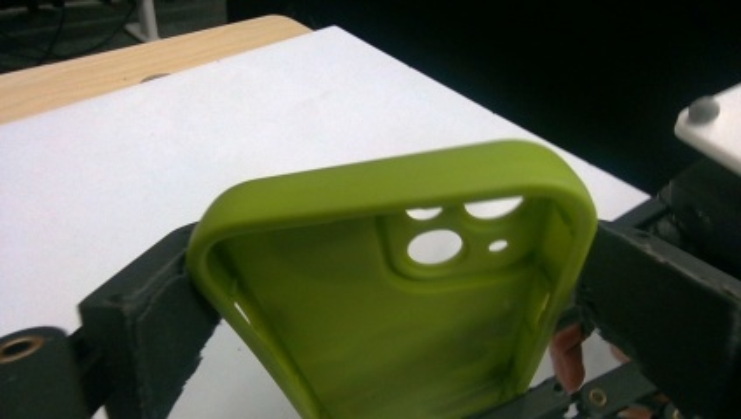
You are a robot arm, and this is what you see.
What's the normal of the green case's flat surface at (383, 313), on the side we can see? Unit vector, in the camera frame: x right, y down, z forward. [0.13, 0.58, -0.80]
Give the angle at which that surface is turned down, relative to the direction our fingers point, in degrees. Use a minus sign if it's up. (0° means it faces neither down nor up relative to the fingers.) 17
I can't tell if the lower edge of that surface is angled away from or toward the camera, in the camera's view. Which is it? Away
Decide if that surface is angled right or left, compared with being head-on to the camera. Right
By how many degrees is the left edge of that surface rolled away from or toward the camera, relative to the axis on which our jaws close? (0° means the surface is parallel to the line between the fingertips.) Toward by 8 degrees
